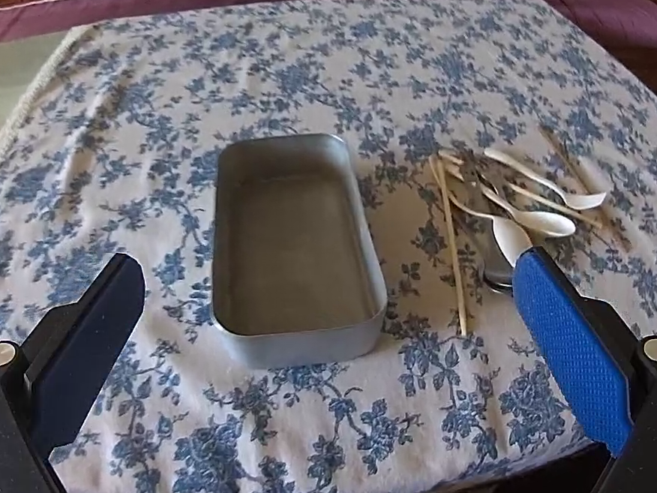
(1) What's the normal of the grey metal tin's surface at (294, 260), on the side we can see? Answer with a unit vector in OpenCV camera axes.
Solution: [-0.01, -0.61, -0.79]
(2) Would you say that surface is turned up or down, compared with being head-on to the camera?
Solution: up
